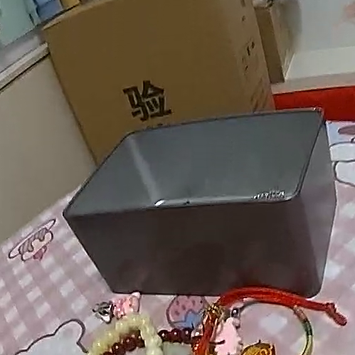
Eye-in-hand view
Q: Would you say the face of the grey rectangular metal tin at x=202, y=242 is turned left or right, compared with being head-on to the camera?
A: Left.
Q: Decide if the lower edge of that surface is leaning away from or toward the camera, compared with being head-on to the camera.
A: Away from the camera.
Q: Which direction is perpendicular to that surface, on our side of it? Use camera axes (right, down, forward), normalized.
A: x=-0.35, y=0.58, z=-0.73
